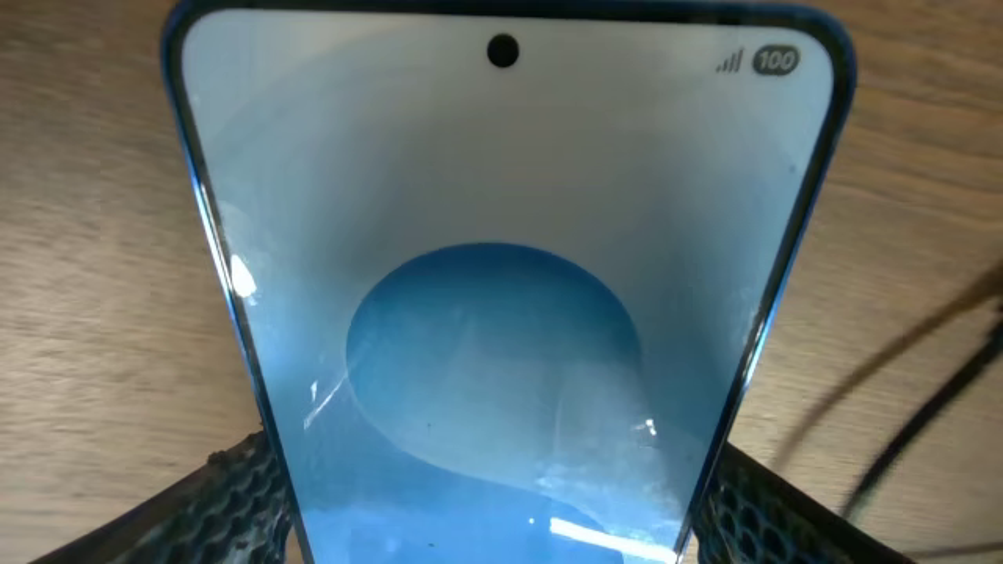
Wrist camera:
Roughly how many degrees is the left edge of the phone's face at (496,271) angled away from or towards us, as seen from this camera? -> Away from us by 3°.
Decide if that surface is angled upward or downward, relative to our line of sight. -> Downward.
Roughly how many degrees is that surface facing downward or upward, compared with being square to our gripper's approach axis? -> Downward by 1°.
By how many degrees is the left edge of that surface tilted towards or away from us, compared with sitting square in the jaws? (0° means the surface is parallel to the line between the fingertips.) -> Away from us by 2°.
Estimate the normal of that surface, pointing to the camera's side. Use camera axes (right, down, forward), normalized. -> (-0.04, 0.46, -0.89)
